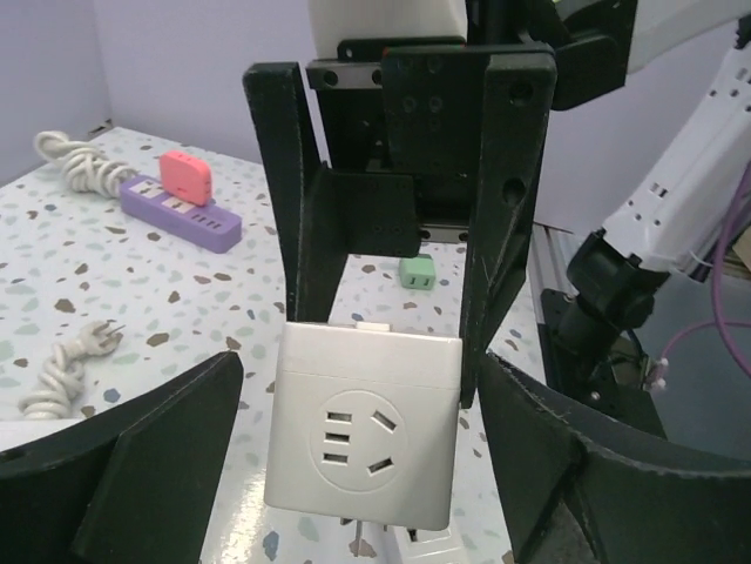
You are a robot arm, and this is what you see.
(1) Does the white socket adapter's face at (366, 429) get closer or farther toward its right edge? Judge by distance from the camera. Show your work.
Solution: Normal (right, down, forward): [-0.17, -0.15, -0.97]
Result: closer
